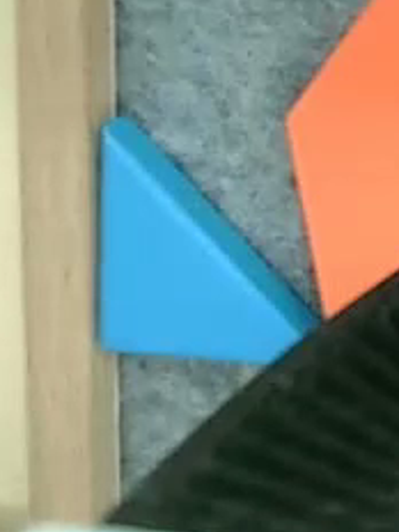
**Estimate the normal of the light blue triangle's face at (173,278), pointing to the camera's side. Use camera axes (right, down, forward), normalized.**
x=-0.35, y=0.37, z=-0.86

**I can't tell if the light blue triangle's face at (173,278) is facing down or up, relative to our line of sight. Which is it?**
down

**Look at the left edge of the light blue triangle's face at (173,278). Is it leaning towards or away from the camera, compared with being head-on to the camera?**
away from the camera

